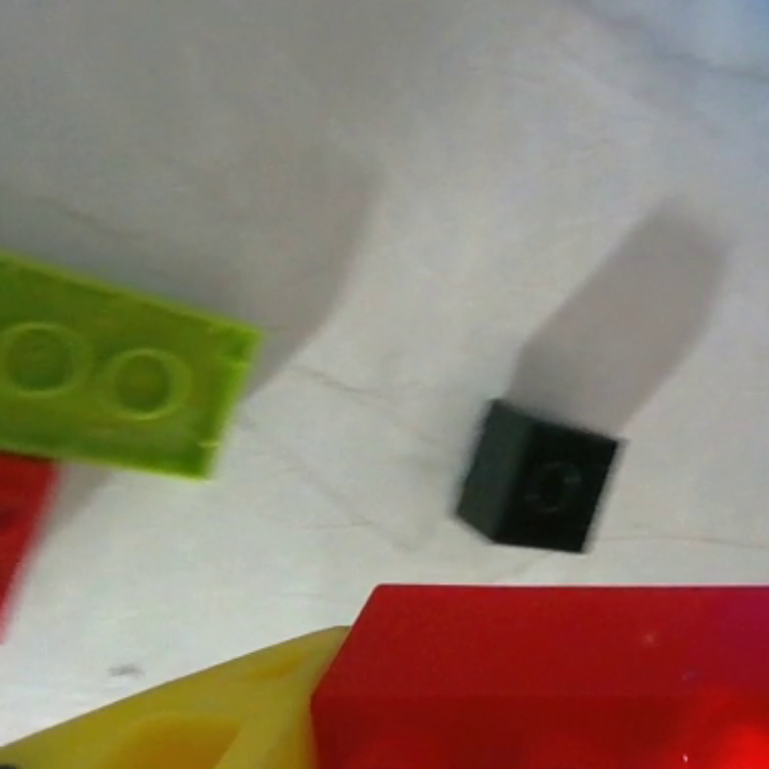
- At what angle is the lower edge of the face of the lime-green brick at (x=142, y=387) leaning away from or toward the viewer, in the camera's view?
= 7° away from the viewer
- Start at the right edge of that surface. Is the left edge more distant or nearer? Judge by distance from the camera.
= nearer
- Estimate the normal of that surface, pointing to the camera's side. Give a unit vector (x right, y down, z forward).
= [0.44, 0.12, -0.89]
